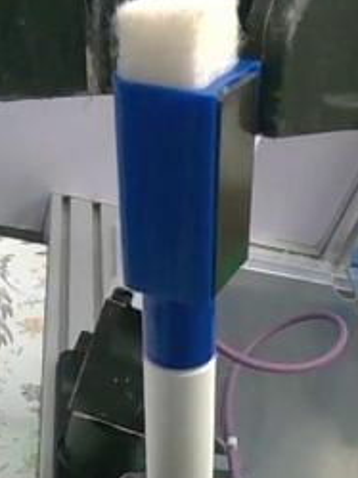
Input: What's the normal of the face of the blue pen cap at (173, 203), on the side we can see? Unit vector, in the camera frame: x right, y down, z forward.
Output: x=-0.21, y=0.48, z=-0.85
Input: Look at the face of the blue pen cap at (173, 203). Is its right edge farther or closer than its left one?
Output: closer
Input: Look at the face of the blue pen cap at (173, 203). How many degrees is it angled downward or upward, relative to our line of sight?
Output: 27° down
